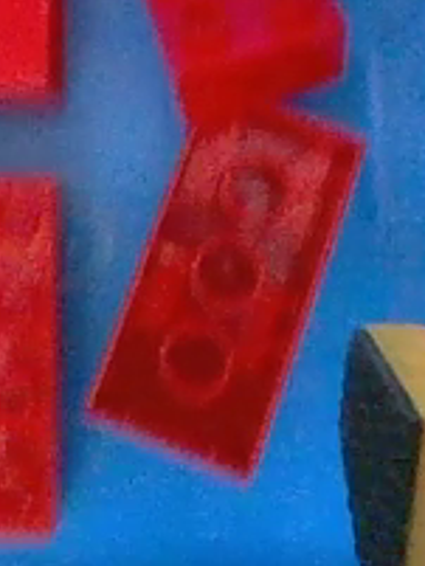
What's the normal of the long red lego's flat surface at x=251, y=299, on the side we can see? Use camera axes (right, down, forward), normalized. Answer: [0.01, 0.04, -1.00]
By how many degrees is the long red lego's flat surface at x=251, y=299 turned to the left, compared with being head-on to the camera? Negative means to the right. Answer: -3
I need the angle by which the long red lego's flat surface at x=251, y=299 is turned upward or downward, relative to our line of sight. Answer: 3 deg down.
